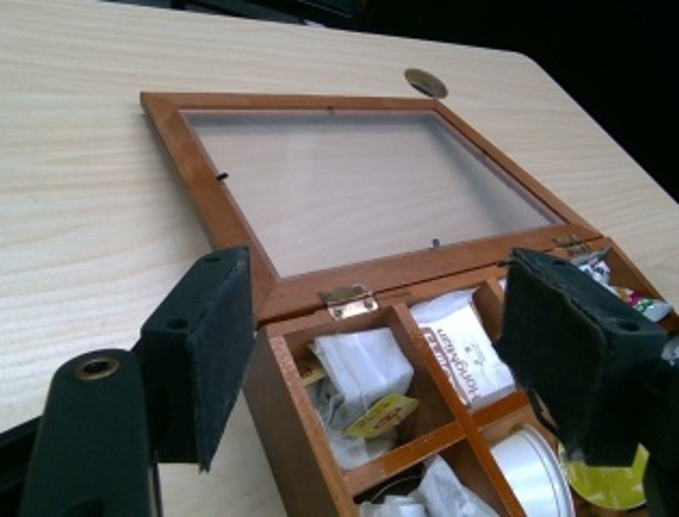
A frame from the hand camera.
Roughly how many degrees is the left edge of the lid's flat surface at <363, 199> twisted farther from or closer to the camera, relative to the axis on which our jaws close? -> Closer to the camera by 21°.
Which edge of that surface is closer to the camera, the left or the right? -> The left edge.
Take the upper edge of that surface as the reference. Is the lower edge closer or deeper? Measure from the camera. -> Closer.
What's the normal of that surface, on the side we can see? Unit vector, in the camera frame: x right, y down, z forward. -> (0.35, -0.59, -0.73)
